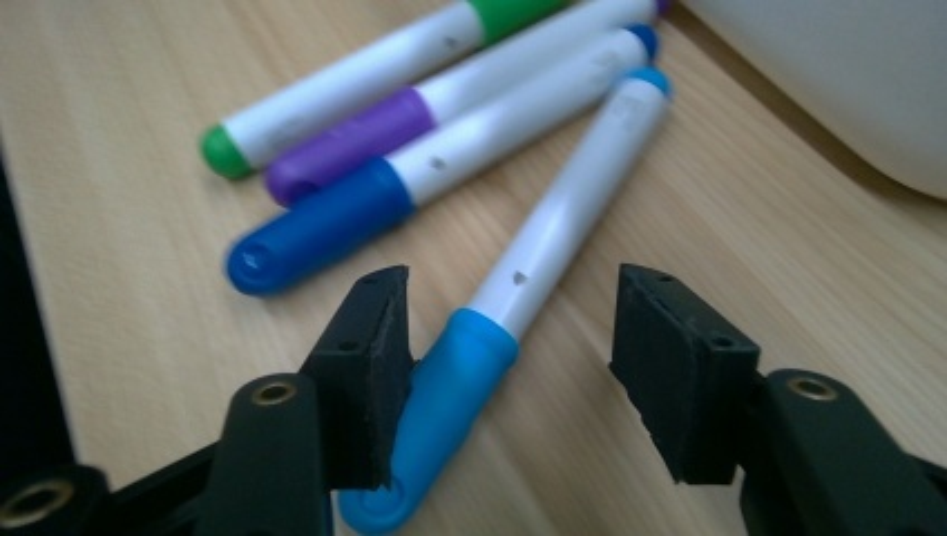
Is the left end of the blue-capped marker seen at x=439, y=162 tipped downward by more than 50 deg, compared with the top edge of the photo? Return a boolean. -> False
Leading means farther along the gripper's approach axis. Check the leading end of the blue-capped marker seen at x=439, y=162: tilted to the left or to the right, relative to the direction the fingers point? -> Right
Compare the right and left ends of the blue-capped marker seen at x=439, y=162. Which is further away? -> Right
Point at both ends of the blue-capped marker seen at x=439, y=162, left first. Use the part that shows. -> x=234, y=284 and x=654, y=35
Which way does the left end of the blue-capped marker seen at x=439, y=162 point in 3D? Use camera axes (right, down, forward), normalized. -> (-0.81, 0.54, -0.22)
